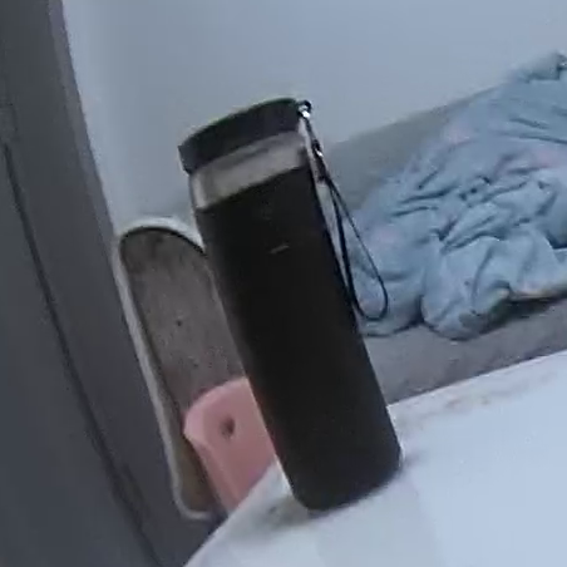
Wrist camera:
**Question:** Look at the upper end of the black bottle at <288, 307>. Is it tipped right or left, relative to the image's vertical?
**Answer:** left

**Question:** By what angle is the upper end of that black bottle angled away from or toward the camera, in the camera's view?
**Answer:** 2° toward

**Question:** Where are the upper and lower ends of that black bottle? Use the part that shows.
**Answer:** <238, 111> and <354, 503>

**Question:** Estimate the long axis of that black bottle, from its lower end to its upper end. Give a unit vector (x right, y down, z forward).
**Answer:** x=-0.34, y=-0.94, z=-0.01

